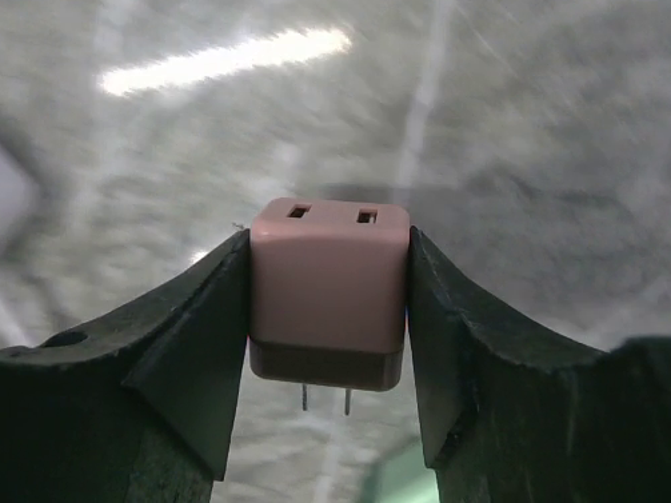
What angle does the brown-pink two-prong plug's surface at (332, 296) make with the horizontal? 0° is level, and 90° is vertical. 7 deg
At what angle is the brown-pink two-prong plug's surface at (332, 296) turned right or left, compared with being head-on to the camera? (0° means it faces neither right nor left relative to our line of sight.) left by 7 deg
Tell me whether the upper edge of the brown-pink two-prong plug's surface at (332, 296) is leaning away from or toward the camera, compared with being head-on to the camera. toward the camera
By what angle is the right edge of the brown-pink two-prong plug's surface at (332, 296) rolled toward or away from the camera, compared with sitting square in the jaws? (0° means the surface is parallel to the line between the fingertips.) toward the camera by 4 deg
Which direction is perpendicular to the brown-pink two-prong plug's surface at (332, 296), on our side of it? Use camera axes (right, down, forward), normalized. (-0.11, 0.31, -0.94)
